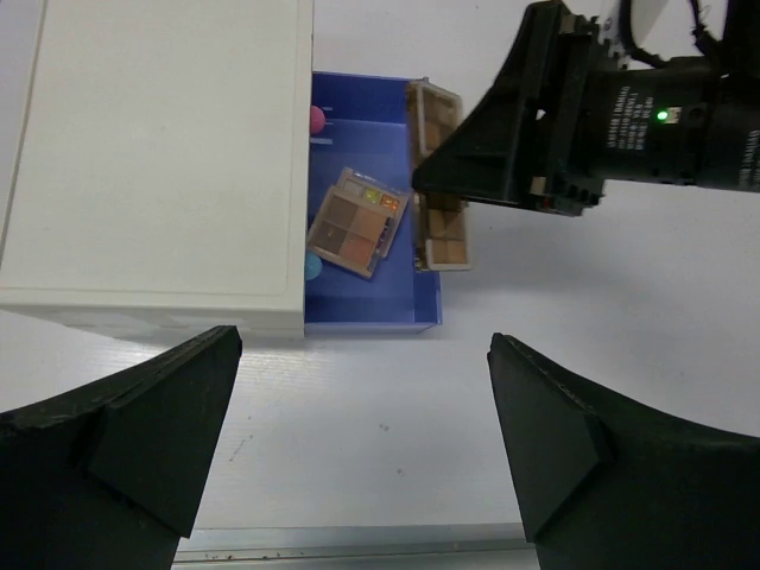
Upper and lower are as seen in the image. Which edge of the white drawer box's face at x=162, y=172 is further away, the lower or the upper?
upper
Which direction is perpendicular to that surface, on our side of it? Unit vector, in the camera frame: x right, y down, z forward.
(0.14, -0.23, -0.96)
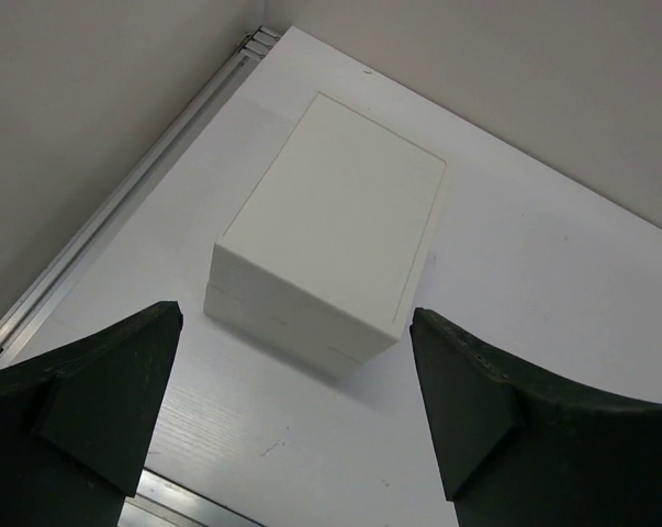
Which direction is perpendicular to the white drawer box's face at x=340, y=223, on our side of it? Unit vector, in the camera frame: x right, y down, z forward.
(0.31, -0.45, -0.84)
